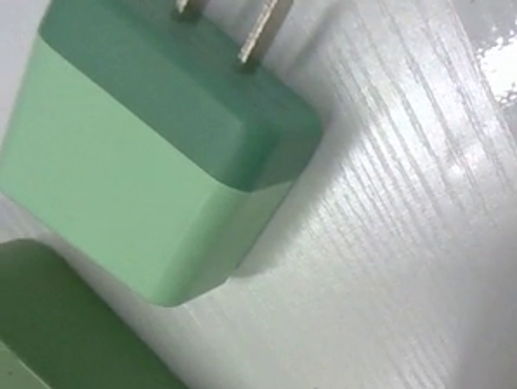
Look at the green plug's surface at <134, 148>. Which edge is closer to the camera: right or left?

Right

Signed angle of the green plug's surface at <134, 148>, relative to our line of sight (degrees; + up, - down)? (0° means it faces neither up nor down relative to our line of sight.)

-8

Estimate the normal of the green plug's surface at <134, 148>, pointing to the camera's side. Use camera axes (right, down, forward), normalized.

[-0.49, 0.15, -0.86]

